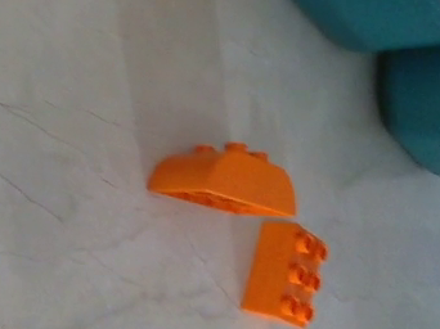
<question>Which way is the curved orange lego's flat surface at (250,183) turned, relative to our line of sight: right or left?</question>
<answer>right</answer>
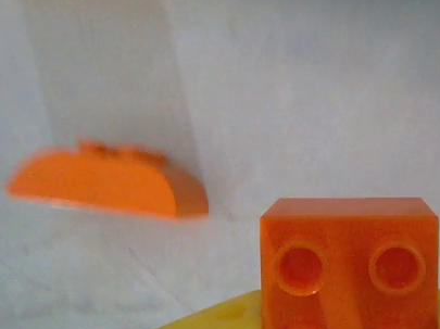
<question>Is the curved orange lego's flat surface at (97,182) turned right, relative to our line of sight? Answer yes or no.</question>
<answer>no</answer>
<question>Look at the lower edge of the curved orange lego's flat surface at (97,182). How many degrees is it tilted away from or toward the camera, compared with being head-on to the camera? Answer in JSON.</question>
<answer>{"direction": "toward", "degrees": 1}</answer>
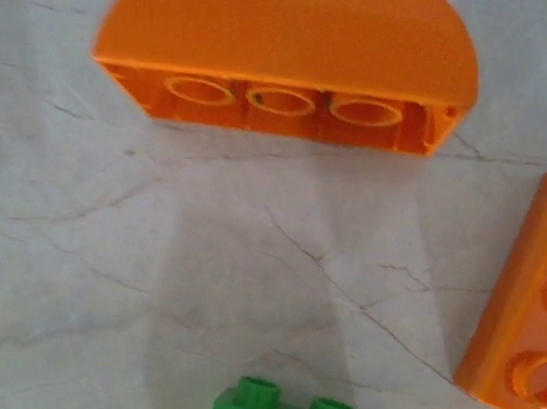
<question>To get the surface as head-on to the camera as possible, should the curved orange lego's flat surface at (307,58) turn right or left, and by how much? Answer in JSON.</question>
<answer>{"turn": "right", "degrees": 2}</answer>
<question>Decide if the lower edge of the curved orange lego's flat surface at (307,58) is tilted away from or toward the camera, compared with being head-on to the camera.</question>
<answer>toward</answer>
